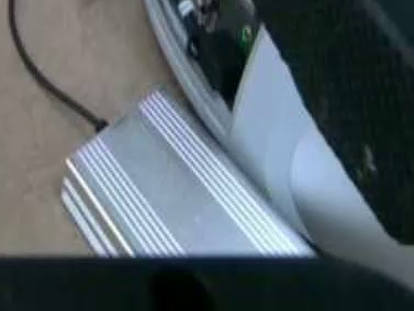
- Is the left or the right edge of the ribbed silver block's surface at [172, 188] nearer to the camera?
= left
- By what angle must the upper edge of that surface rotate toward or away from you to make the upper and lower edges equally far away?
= turn it toward me by 37°
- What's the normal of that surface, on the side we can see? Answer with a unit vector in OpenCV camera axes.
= [0.26, -0.62, -0.74]
